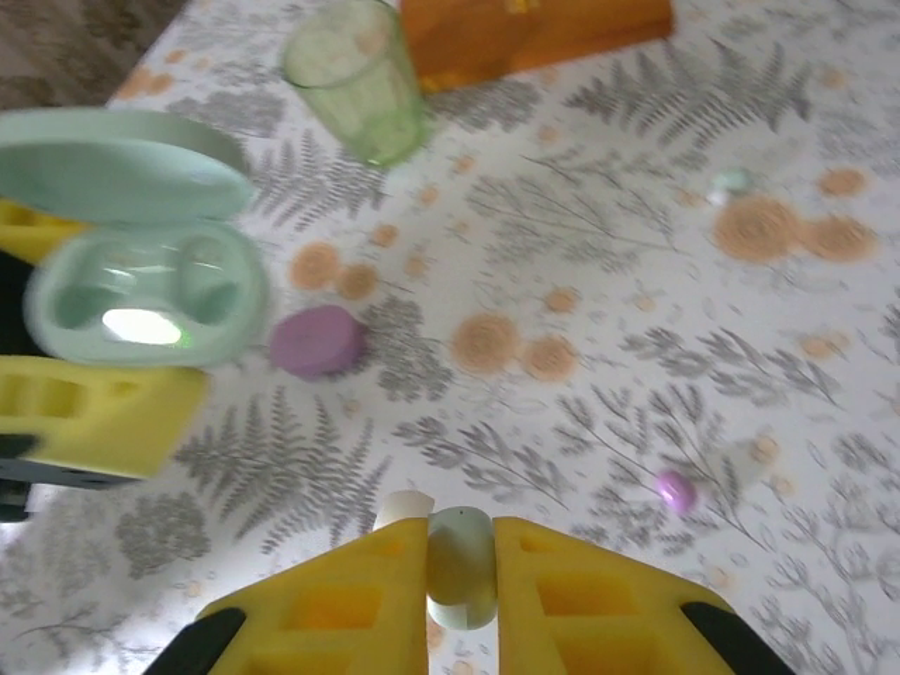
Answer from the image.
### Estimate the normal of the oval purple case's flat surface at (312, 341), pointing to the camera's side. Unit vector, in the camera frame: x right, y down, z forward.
x=-0.27, y=-0.38, z=-0.89

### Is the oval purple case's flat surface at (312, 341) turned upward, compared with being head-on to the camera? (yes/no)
yes

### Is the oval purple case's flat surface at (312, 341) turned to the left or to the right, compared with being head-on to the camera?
left

